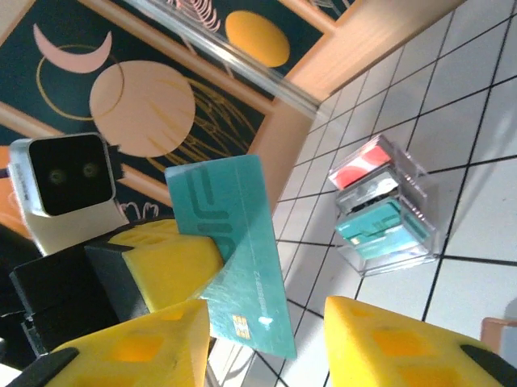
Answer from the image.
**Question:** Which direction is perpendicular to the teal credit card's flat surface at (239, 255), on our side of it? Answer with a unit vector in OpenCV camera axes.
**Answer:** (-0.57, 0.23, -0.79)

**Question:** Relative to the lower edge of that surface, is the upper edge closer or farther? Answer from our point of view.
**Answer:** closer

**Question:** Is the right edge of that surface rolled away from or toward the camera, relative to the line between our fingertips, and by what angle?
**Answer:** 34° toward

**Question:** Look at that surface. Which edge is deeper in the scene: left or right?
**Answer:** left

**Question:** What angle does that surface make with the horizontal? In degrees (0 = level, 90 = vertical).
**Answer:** 54°

